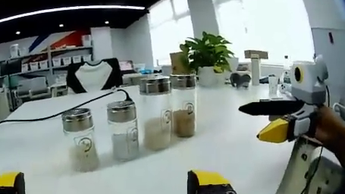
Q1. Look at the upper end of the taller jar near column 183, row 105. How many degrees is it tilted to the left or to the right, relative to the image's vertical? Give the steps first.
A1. Ends: upper column 183, row 74; lower column 182, row 136
Result: to the right by 1°

